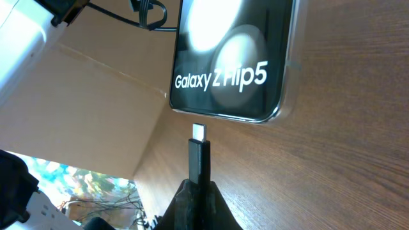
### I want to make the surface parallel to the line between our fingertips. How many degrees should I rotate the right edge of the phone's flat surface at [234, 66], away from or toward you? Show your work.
Normal (right, down, forward): x=-0.76, y=-0.09, z=-0.64
Line between the fingertips: x=1.00, y=0.01, z=0.00
Result: Turn it away from me by 50°.

